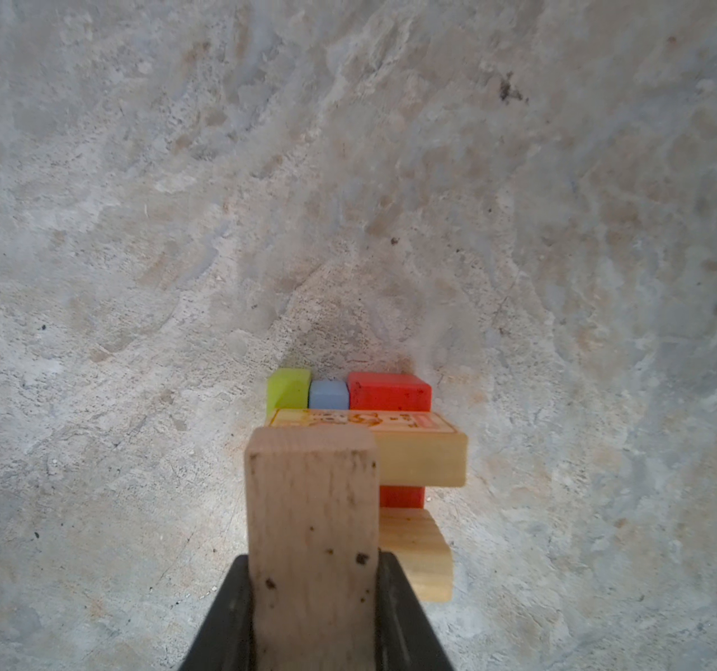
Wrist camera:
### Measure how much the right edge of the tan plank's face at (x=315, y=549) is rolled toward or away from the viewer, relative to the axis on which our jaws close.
Toward by 1 degree

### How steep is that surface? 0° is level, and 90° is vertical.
4 degrees

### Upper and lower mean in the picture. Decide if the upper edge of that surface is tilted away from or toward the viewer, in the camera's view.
Toward

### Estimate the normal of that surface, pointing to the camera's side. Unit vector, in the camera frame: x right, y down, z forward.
x=0.09, y=0.10, z=-0.99

